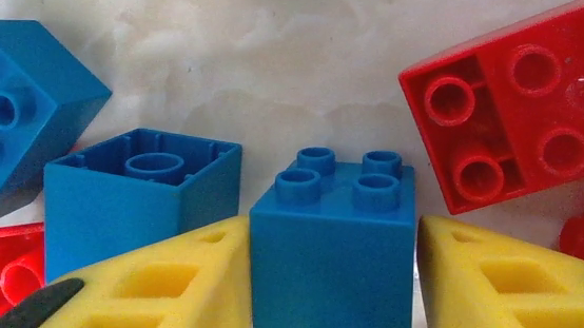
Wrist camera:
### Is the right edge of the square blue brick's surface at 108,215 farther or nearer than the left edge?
Nearer.

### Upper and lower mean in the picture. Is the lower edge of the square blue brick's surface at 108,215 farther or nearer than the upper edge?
Farther.

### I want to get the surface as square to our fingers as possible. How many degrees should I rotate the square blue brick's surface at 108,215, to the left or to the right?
Turn it to the right by 11 degrees.

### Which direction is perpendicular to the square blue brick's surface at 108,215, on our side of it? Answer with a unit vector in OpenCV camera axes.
[-0.27, 0.28, -0.92]

